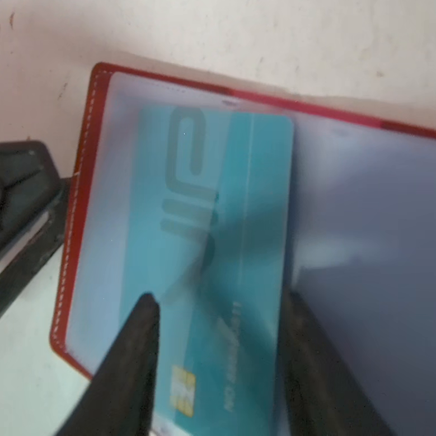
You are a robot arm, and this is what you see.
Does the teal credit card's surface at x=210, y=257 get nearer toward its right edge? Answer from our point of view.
Yes.

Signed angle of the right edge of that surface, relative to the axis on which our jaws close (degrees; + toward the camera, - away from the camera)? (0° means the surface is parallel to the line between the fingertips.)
35

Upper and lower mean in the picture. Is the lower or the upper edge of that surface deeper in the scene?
Lower.

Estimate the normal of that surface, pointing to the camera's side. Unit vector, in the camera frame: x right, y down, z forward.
x=-0.55, y=0.13, z=-0.82

